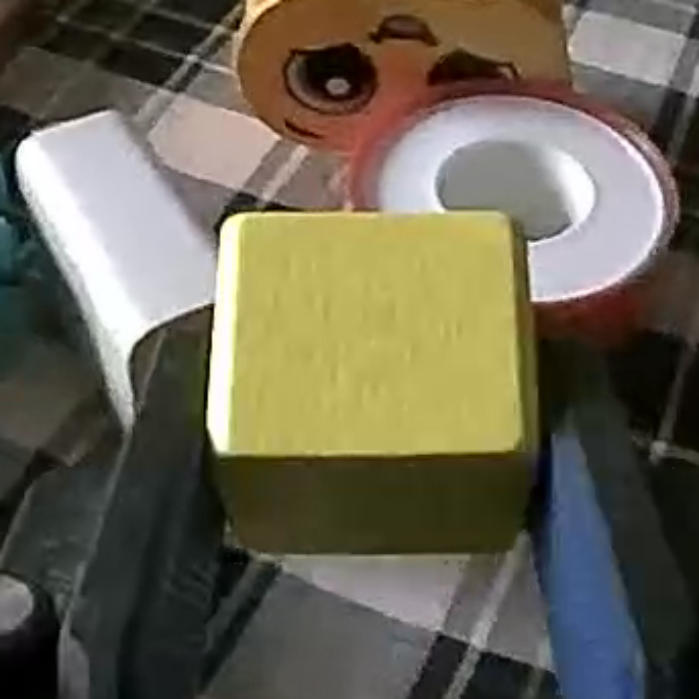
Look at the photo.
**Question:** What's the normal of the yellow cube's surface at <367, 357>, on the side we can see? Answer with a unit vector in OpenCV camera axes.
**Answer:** x=0.03, y=-0.40, z=-0.92

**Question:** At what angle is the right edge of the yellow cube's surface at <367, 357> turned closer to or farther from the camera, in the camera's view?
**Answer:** 3° farther.

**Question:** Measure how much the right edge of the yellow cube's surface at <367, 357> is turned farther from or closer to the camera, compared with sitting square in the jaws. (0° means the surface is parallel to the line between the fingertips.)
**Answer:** 2° farther.

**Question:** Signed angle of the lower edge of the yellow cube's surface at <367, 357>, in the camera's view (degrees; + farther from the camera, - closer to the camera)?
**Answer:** -23

